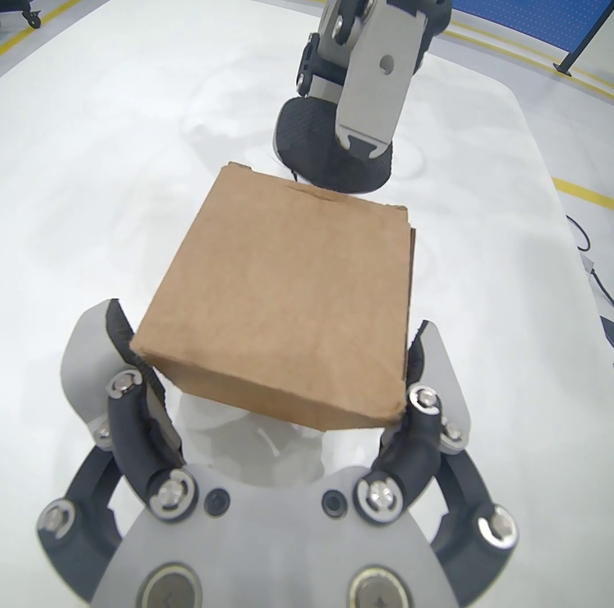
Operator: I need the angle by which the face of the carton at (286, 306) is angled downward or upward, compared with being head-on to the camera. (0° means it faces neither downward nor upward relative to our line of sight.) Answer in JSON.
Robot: {"direction": "up", "degrees": 27}
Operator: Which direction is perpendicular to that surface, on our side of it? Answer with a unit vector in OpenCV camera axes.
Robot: [0.20, -0.46, -0.86]
